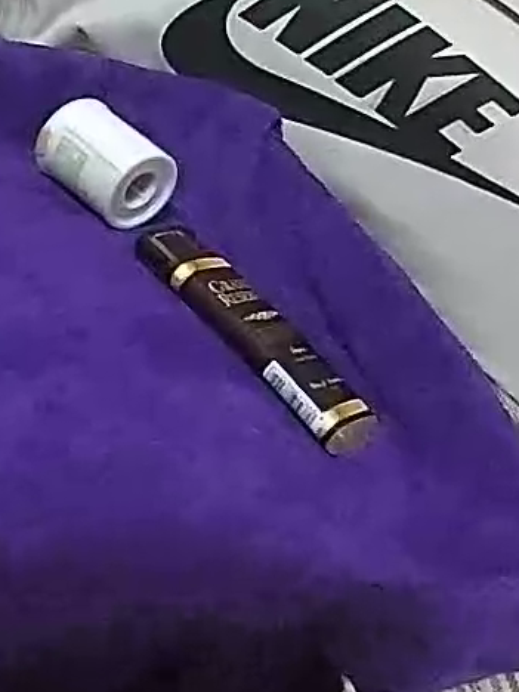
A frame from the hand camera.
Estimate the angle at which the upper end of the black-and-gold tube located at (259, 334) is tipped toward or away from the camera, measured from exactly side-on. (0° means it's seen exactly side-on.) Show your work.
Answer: Ends: upper (148, 230); lower (363, 447)
Axis, lower to upper (right, down, forward): (-0.67, -0.67, 0.31)
Result: Away by 19 degrees
